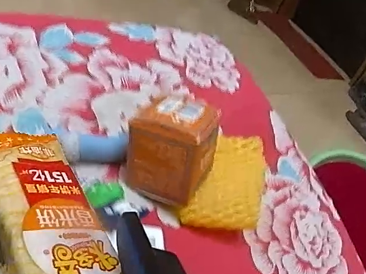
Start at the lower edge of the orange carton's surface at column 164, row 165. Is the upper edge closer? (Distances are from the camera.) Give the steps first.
Normal (right, down, forward): [-0.35, 0.45, -0.82]
Result: Yes
